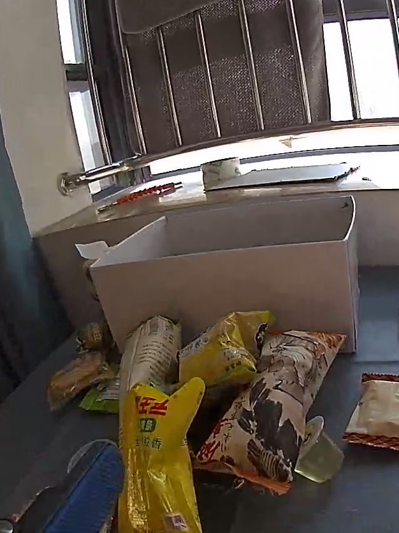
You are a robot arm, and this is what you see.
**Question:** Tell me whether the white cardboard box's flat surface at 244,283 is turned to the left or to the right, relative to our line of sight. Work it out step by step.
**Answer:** Normal (right, down, forward): x=-0.36, y=0.37, z=-0.86
Result: To the left

